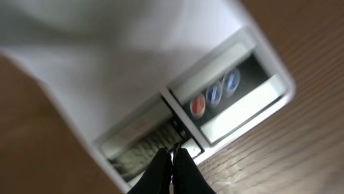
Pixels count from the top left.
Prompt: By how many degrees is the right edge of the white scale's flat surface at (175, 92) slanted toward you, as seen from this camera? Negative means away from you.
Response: 2

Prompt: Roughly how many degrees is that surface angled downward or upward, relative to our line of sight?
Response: 5 degrees down

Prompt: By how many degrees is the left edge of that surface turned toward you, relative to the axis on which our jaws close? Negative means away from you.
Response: -3

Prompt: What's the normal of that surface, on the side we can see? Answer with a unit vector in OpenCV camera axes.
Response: (-0.05, 0.11, -0.99)

